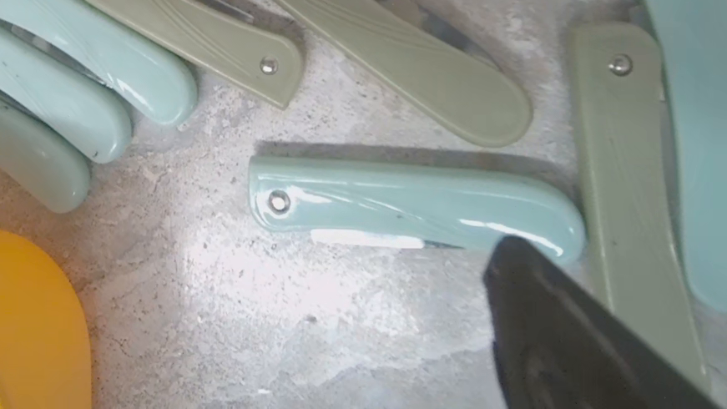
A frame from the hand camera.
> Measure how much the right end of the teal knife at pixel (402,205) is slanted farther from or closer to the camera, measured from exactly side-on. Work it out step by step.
Ends: right (583,219); left (248,193)
Axis, left to right (right, down, forward): x=1.00, y=0.02, z=-0.08
Result: 1 deg closer
